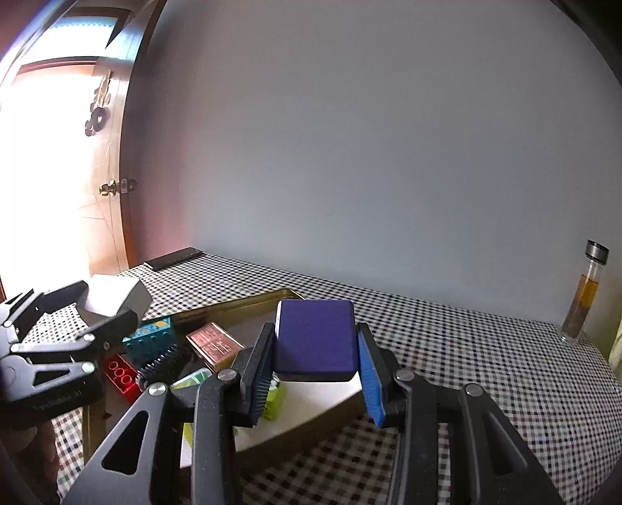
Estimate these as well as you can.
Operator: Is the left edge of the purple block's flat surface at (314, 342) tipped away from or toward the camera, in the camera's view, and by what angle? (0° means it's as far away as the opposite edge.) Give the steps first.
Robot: Normal (right, down, forward): x=-0.02, y=-0.64, z=-0.77
Result: 0°
